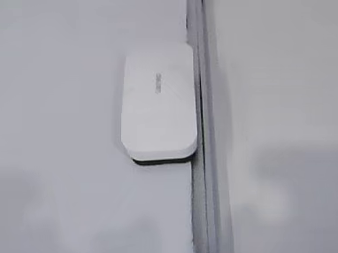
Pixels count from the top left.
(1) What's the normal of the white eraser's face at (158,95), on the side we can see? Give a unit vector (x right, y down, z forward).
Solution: x=-0.13, y=-0.71, z=-0.69
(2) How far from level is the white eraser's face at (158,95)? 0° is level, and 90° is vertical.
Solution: 4 degrees
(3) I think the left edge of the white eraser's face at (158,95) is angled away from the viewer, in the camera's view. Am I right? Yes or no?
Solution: yes
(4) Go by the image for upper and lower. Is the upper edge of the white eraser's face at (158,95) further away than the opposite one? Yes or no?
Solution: yes
